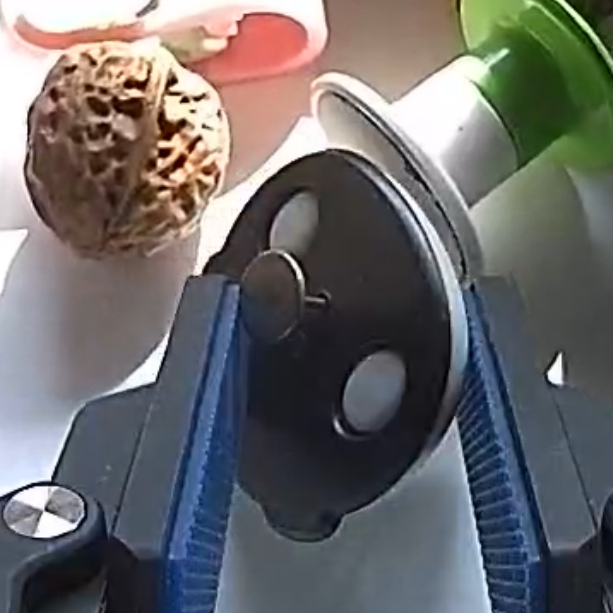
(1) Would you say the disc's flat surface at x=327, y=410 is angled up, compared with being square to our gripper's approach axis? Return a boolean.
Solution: True
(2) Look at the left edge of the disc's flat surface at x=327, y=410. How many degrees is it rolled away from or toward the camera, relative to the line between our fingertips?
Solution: Away by 31°.
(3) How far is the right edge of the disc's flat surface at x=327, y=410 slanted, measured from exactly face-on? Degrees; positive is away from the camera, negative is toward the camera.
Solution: -32
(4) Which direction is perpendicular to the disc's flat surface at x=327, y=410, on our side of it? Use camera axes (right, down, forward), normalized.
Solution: x=-0.54, y=0.04, z=-0.84
